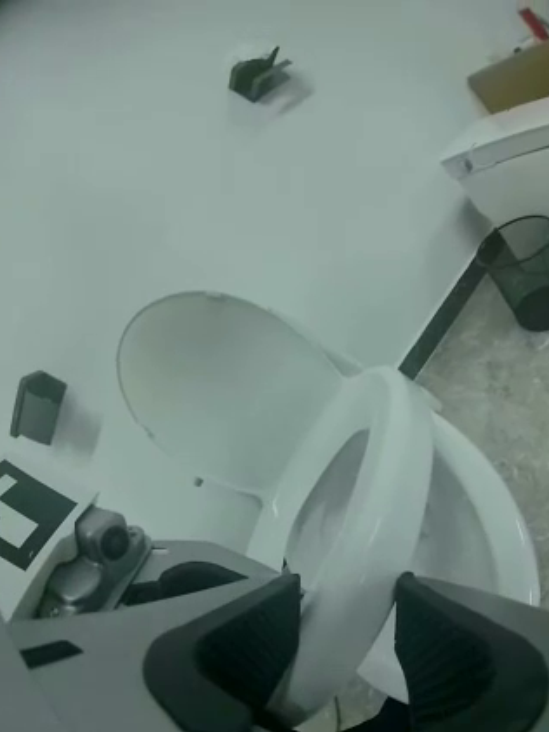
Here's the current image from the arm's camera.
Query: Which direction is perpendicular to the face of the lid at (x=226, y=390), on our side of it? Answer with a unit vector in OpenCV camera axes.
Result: [-0.04, 0.03, -1.00]
